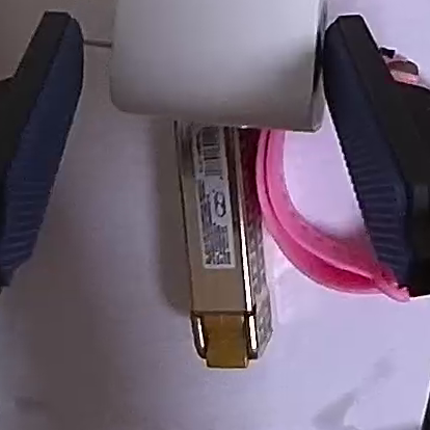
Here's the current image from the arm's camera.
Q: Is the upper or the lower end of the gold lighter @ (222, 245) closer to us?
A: The upper end
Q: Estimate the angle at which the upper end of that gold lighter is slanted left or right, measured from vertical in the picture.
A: Left by 5 degrees
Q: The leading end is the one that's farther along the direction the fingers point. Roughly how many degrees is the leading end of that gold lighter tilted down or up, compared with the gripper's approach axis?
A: Up by 57 degrees
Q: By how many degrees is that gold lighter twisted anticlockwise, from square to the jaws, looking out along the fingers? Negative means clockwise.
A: 5
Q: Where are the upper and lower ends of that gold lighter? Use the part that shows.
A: (212, 121) and (232, 368)
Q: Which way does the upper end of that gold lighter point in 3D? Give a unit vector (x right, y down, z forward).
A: x=-0.08, y=-0.97, z=-0.24
